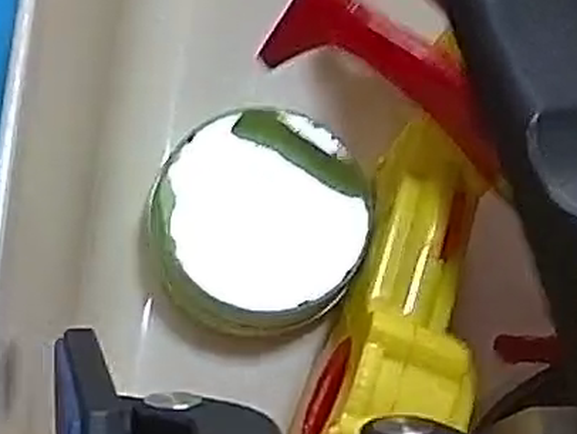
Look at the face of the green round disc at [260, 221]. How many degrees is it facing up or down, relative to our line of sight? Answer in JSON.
{"direction": "up", "degrees": 19}
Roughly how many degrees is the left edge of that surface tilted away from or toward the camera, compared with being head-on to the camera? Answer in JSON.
{"direction": "toward", "degrees": 8}
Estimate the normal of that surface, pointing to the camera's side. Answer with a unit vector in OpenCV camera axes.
x=0.16, y=-0.32, z=-0.93
